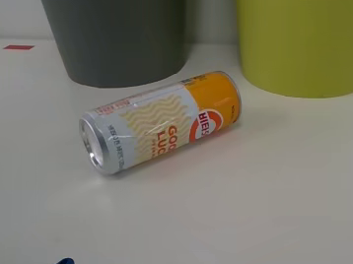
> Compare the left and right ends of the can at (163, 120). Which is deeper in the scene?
The right end
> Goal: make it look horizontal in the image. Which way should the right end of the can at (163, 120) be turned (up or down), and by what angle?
Turn it down by 21 degrees
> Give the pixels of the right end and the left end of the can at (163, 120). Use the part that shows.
(238, 92) and (86, 150)
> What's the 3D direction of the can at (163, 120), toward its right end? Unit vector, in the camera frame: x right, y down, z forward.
[0.84, -0.34, 0.42]
